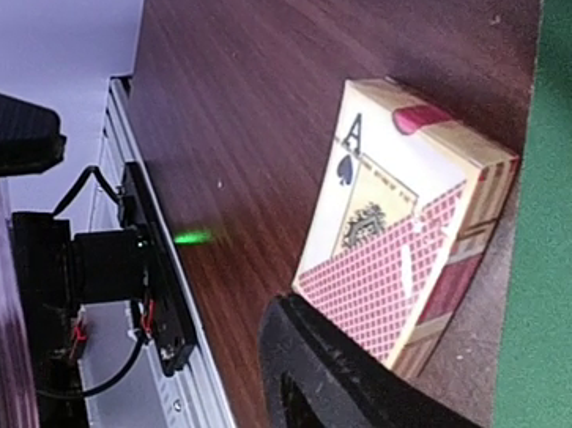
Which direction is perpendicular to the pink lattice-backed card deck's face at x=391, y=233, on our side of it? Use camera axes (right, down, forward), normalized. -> x=-0.84, y=0.13, z=-0.52
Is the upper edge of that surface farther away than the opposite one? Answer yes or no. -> No.
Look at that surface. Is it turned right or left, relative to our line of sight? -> Left.
